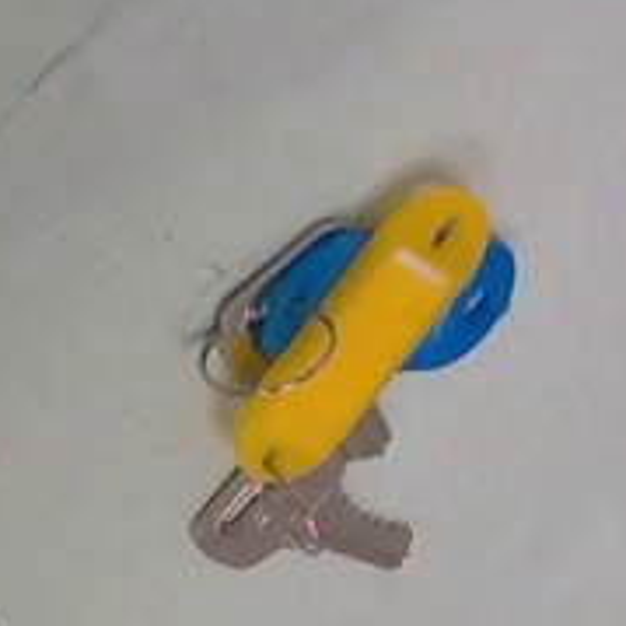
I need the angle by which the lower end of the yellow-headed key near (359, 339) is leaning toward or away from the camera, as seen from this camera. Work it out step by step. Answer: Ends: lower (253, 475); upper (470, 195)
Axis, upper to lower (right, down, forward): [-0.57, 0.82, 0.02]
Result: 1 degree away
